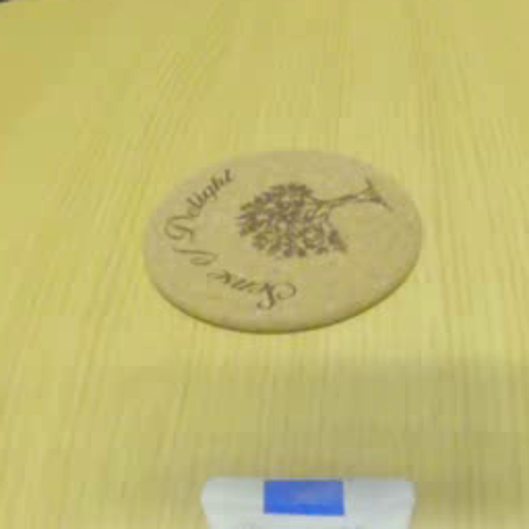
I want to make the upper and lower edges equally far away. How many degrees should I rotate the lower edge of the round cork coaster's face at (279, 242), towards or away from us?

Turn it 44 deg away from us

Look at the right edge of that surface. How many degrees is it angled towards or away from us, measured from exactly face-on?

8 deg towards us

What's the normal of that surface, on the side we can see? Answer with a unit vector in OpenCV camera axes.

(-0.12, -0.67, -0.74)

